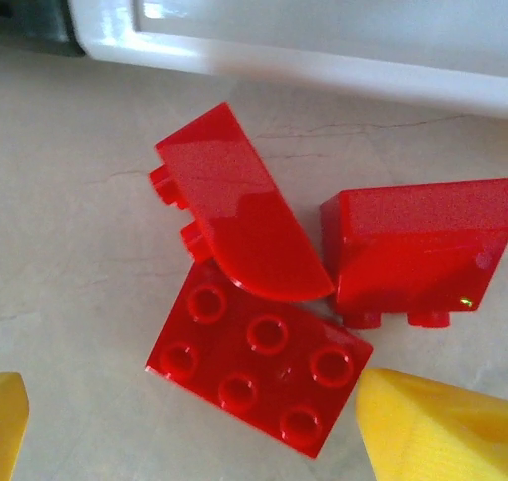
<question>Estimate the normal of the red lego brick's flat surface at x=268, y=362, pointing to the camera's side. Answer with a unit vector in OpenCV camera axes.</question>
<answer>x=-0.02, y=0.06, z=-1.00</answer>
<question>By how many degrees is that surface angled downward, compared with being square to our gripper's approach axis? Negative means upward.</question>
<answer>-23</answer>
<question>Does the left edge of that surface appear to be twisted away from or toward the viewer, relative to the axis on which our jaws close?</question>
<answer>Away</answer>
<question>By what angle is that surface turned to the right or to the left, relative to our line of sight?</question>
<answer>0°</answer>
